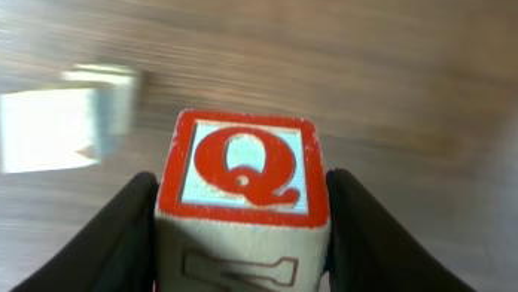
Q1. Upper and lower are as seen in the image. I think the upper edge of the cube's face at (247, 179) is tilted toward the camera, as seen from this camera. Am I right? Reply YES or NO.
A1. NO

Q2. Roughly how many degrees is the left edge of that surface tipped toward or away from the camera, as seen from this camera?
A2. 3° toward

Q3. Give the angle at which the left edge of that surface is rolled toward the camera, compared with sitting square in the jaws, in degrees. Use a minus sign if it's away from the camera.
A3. 2

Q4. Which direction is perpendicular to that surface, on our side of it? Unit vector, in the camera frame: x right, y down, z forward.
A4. (0.06, -0.67, -0.74)

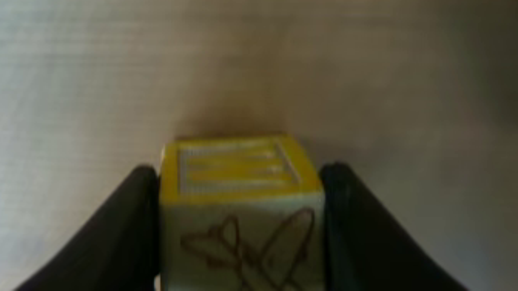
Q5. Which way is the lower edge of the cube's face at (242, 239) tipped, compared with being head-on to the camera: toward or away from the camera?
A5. Away

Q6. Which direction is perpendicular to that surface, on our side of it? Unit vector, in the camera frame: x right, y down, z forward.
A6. (0.09, 0.32, -0.94)

